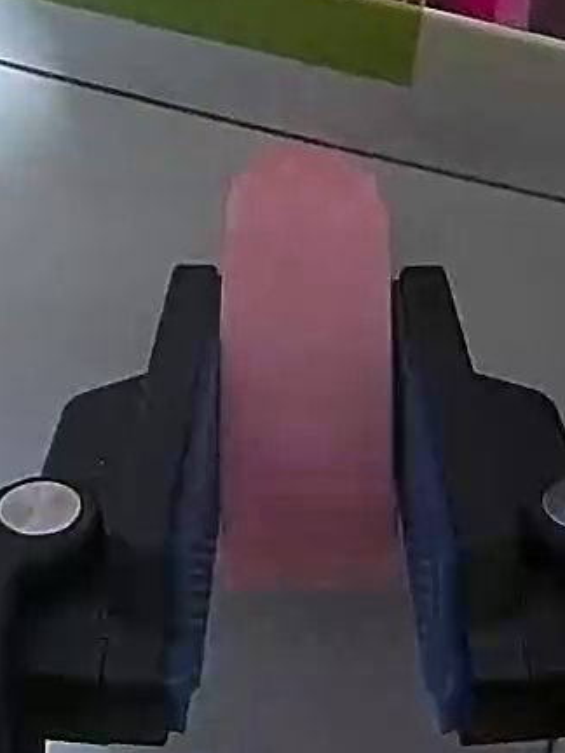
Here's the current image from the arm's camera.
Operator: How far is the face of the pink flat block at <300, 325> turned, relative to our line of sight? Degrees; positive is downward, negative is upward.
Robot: -7
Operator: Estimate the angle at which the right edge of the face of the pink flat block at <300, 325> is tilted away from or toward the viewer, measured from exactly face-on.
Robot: 0 degrees
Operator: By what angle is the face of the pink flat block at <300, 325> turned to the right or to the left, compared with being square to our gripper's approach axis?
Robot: left by 1 degree
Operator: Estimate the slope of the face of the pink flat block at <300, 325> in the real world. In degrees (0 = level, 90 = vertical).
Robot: 10 degrees
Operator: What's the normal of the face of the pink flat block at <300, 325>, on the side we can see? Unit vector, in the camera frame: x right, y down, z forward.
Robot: (-0.02, -0.07, -1.00)
